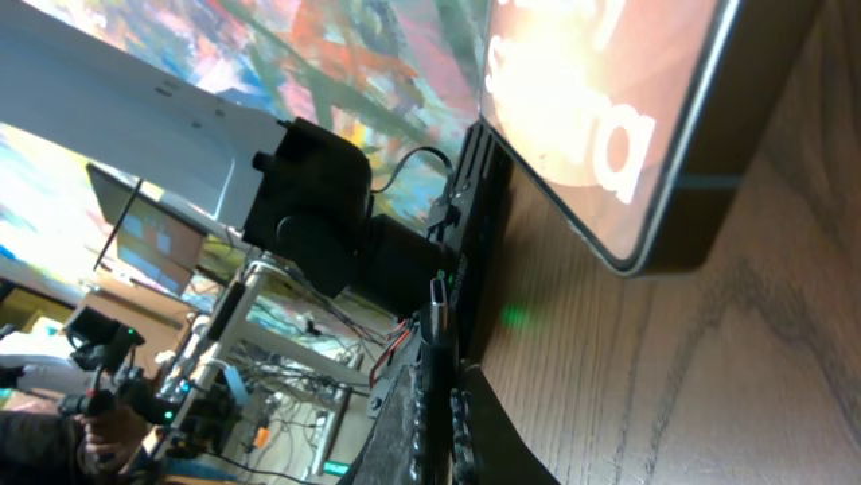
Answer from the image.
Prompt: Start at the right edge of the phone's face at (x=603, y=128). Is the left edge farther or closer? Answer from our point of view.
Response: Farther.

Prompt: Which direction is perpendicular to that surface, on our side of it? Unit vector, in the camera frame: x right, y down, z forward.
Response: [-0.99, -0.02, -0.14]

